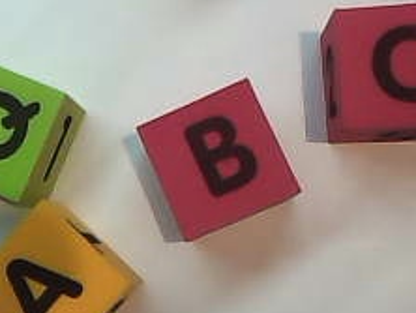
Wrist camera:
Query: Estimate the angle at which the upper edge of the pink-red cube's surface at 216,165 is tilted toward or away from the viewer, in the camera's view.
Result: 4° away
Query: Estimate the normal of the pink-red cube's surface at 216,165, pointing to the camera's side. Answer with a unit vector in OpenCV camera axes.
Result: (-0.03, -0.08, -1.00)
